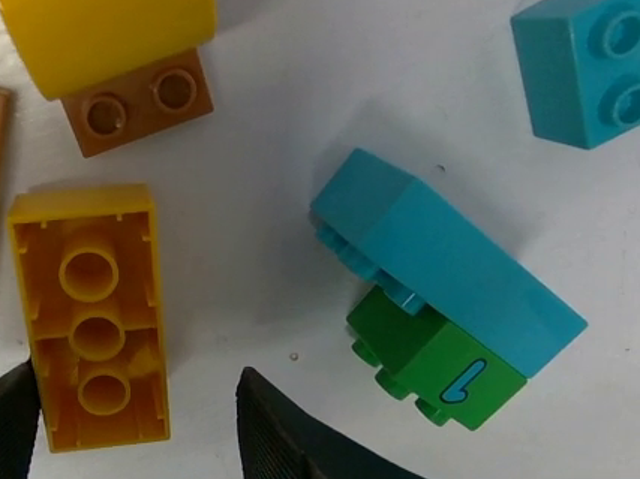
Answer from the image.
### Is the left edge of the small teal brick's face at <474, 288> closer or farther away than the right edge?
closer

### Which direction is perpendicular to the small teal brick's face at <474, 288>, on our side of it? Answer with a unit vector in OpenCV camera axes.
(0.34, 0.33, -0.88)

